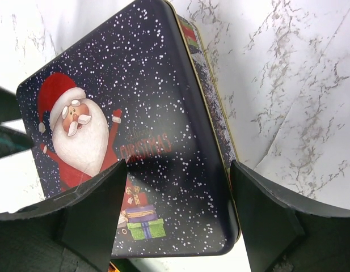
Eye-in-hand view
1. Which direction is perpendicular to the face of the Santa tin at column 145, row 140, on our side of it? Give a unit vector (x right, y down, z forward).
[-0.45, 0.12, -0.88]
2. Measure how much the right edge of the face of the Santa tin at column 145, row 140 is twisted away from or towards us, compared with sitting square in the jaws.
towards us by 26°
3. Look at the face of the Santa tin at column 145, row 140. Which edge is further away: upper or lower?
the lower edge
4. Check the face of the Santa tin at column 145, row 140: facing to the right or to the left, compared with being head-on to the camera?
to the left
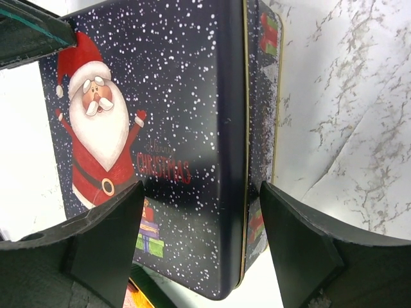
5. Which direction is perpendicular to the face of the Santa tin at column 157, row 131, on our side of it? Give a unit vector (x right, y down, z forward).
[-0.53, 0.21, -0.82]
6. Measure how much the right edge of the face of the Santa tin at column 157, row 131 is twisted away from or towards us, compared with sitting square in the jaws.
towards us by 33°
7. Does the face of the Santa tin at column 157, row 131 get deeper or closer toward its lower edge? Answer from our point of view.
deeper
